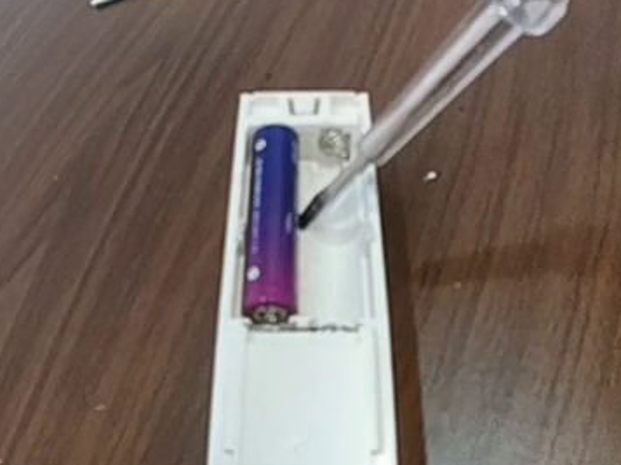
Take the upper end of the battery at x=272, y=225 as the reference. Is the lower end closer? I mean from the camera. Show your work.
Ends: lower x=266, y=323; upper x=279, y=126
Axis, upper to lower (right, down, forward): (-0.02, 0.81, -0.58)
Result: Yes
